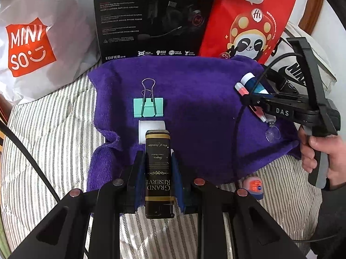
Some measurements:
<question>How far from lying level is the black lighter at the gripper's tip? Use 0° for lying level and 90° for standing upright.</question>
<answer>3 degrees</answer>
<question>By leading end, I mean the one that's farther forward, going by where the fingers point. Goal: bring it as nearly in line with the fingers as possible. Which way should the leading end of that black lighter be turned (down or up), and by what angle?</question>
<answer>turn it down by 48 degrees</answer>
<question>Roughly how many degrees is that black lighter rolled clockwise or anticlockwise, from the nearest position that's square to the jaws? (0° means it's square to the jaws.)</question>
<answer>0 degrees</answer>
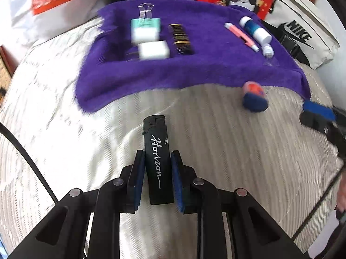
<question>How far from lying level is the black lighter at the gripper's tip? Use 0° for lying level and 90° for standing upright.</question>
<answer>1 degree</answer>
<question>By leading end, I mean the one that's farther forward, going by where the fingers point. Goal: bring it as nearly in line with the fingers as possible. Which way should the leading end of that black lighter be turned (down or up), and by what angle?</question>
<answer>turn it down by 51 degrees</answer>
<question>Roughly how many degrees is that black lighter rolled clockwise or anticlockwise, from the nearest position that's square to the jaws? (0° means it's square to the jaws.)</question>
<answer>anticlockwise by 8 degrees</answer>
